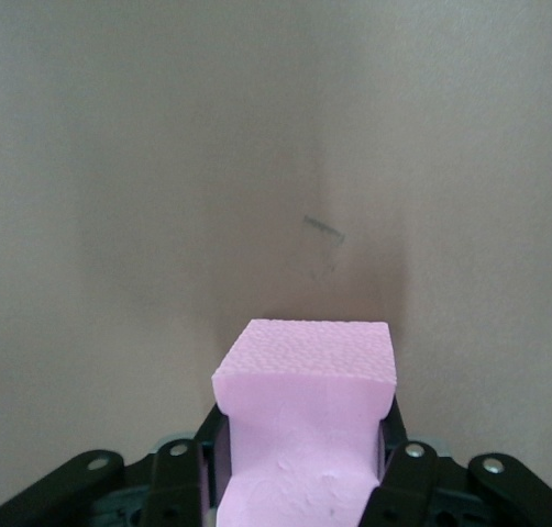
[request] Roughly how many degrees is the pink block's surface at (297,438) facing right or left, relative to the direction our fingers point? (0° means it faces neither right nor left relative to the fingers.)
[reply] Left by 1°.
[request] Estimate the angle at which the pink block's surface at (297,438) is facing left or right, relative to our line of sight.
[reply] Left by 7°.
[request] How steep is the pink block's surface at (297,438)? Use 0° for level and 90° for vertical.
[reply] 6°.
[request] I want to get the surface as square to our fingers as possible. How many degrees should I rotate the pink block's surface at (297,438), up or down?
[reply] Turn it up by 6°.
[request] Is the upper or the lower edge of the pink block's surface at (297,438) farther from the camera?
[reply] Lower.
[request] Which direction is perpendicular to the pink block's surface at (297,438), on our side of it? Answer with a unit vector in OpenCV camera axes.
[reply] (-0.16, 0.18, -0.97)
